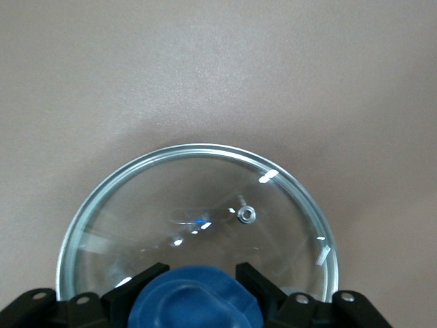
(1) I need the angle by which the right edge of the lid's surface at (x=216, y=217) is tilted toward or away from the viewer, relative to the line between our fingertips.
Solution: away by 5°
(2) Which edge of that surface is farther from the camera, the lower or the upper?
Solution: lower
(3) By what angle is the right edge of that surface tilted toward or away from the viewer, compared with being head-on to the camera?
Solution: away by 4°
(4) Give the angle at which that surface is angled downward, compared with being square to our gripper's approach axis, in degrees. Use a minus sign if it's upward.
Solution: 3
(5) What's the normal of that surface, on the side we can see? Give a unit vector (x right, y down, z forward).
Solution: [0.07, 0.13, -0.99]
